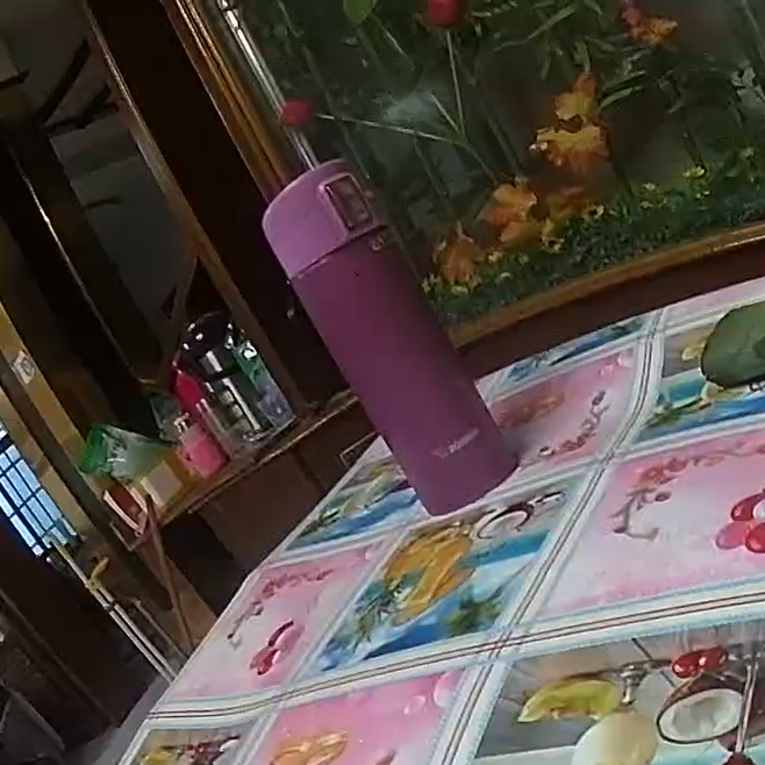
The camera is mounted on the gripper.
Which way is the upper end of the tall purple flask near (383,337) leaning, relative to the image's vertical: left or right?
left

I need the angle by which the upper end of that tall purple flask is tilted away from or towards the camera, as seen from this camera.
6° towards the camera

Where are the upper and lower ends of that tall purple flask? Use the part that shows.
(294,178) and (477,499)

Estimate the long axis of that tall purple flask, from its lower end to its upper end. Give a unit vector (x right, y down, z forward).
x=-0.52, y=-0.84, z=-0.15

